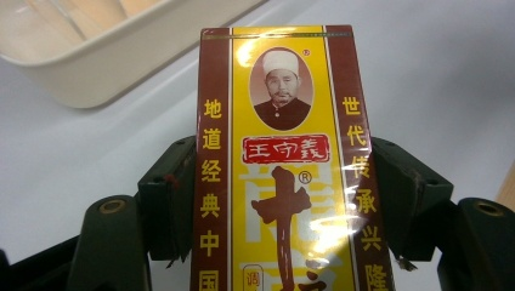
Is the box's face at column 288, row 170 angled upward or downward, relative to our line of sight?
up
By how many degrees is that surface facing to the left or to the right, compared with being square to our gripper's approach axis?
right by 1°
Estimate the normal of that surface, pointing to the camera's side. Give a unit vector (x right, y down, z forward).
(0.02, -0.31, -0.95)
